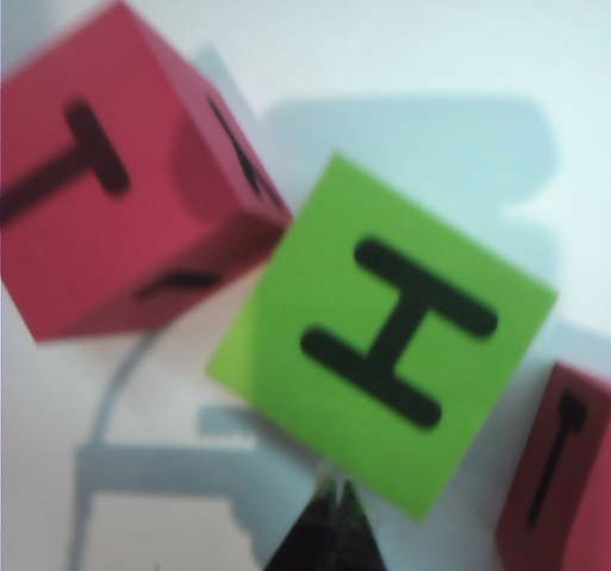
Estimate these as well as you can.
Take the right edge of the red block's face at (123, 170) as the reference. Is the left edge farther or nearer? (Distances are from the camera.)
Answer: farther
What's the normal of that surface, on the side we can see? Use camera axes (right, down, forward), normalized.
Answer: [-0.22, 0.00, -0.98]
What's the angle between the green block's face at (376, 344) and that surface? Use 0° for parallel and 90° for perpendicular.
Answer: 0°
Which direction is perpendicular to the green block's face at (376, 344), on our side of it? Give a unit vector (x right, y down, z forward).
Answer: [-0.23, 0.00, -0.97]
